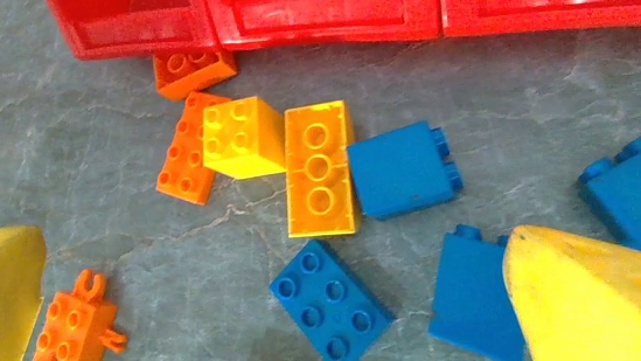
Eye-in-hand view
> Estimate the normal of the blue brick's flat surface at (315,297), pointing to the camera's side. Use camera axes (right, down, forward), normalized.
x=-0.30, y=-0.17, z=-0.94
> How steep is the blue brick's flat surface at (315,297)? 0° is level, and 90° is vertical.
2 deg
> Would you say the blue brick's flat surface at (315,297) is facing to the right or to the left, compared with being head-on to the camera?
Left
